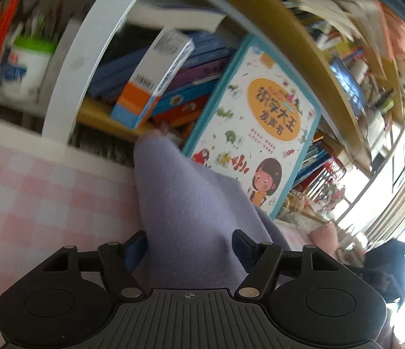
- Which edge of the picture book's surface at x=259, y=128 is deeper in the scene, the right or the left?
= the right edge
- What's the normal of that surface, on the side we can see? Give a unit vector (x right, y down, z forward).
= x=0.42, y=0.25, z=-0.87
